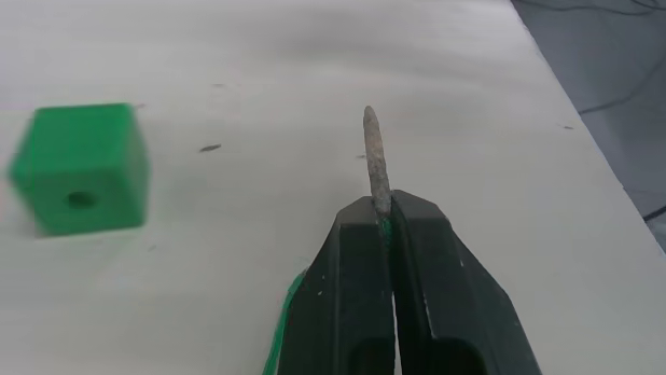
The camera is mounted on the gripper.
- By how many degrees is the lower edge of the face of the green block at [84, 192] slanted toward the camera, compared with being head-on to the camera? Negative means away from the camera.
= -46
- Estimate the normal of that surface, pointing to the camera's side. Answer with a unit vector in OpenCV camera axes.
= (0.22, 0.71, -0.67)
